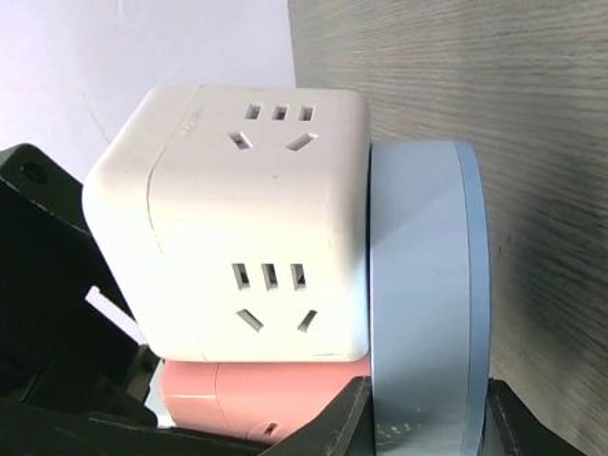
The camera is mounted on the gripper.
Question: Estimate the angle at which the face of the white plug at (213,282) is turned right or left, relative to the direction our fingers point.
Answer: 5° right

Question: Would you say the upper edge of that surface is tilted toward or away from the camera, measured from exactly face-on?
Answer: toward the camera

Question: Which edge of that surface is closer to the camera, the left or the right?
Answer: the right edge

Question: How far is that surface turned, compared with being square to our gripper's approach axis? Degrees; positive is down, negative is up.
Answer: -7

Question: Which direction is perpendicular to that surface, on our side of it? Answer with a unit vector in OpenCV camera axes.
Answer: (-0.11, 0.53, -0.84)

